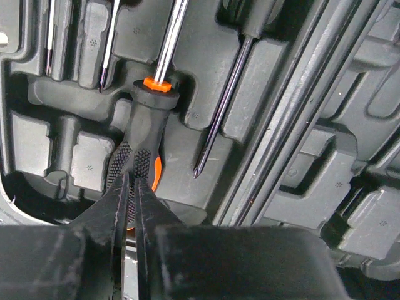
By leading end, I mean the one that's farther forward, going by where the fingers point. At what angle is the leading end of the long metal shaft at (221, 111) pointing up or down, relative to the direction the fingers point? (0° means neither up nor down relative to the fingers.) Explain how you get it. Ends: upper (250, 36); lower (195, 178)
Axis, lower to upper (right, down, forward): x=0.31, y=-0.83, z=-0.46
Fingers: x=-0.14, y=-0.77, z=0.62
Result: Up by 71 deg
